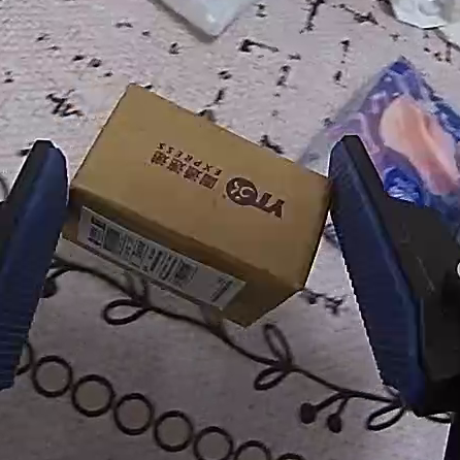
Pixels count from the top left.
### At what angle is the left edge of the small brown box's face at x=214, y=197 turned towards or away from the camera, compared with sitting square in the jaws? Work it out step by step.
Normal (right, down, forward): [0.27, -0.30, -0.91]
Line between the fingertips: [1.00, -0.01, 0.07]
Result: 12° towards the camera.

